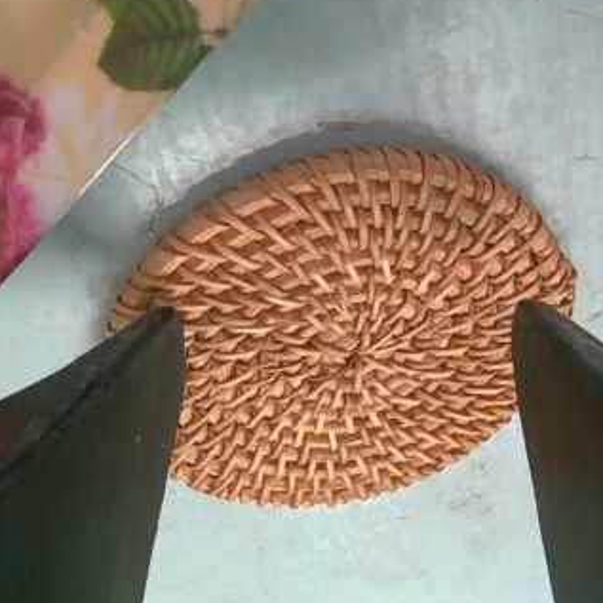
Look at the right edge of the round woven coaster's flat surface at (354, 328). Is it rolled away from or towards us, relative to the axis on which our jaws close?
Away.

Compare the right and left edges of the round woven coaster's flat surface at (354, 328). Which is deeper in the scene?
Right.

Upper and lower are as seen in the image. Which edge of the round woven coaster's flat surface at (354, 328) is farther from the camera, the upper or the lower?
Lower.

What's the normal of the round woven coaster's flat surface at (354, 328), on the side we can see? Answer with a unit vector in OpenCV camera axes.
(0.22, 0.65, -0.73)

